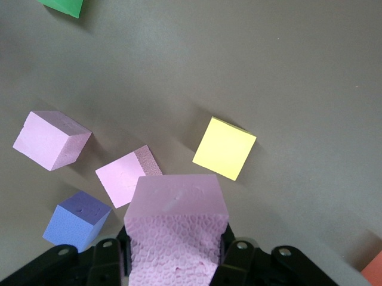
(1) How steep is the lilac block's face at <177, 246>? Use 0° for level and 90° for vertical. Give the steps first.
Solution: Normal (right, down, forward): (0.05, 0.19, -0.98)
Up: (-0.10, 0.13, -0.99)
Result: 9 deg
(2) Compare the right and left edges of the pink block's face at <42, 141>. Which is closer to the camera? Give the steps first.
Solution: Normal (right, down, forward): (-0.08, 0.13, -0.99)
Result: right
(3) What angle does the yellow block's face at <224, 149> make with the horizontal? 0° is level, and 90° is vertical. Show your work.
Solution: Normal (right, down, forward): (-0.10, 0.15, -0.98)
Up: (-0.10, 0.13, -0.99)
Result: 1 deg
